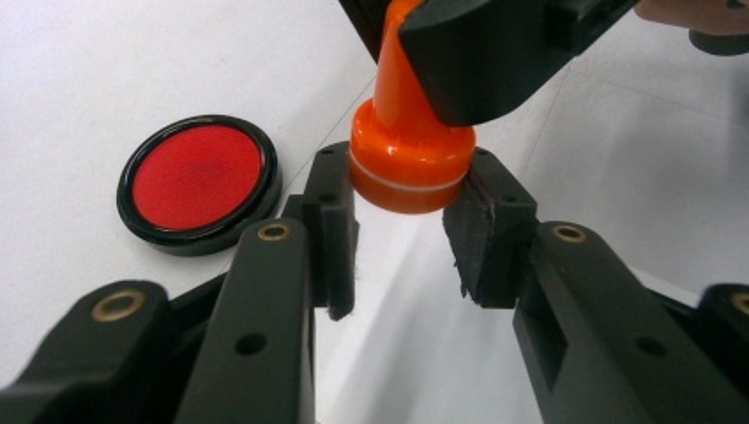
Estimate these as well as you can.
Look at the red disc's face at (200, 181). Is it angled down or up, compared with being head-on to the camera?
up
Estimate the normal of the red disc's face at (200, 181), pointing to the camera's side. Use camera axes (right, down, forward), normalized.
x=-0.03, y=-0.51, z=-0.86
